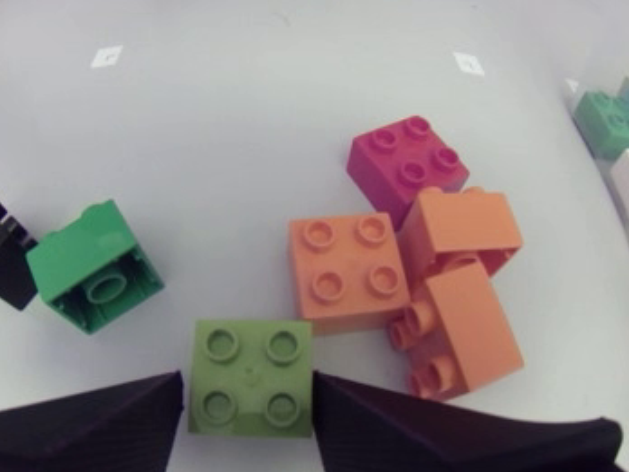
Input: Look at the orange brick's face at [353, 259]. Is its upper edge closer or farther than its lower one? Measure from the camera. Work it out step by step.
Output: Normal (right, down, forward): [0.06, -0.48, -0.88]
Result: Farther.
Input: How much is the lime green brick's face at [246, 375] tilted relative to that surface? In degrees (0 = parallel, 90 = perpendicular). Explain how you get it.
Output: Normal (right, down, forward): [0.09, -0.35, -0.93]
Other normal: [0.06, -0.48, -0.88]
Result: 8 degrees.
